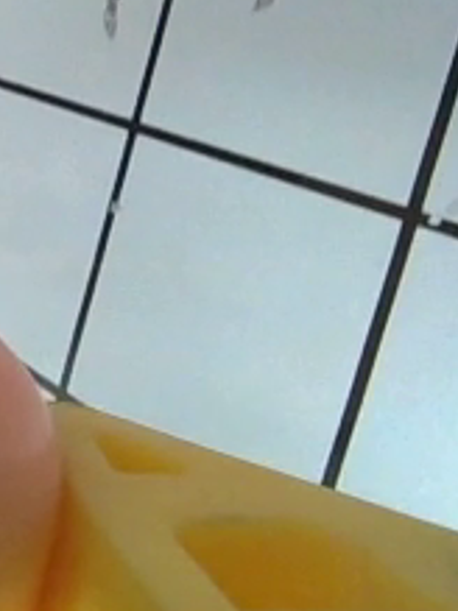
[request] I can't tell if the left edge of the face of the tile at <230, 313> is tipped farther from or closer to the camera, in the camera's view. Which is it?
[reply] Farther
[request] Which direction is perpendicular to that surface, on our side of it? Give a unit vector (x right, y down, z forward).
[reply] [-0.65, -0.04, -0.76]
